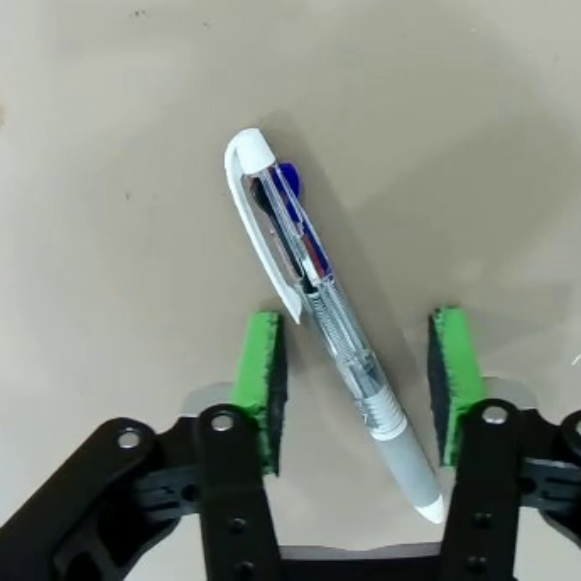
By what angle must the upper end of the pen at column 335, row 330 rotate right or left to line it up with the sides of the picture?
Turn it right by 29°.
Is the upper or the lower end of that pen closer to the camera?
Upper.
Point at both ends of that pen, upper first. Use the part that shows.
column 233, row 136 and column 443, row 520
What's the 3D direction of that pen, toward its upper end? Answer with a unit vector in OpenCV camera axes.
(-0.43, -0.79, -0.44)
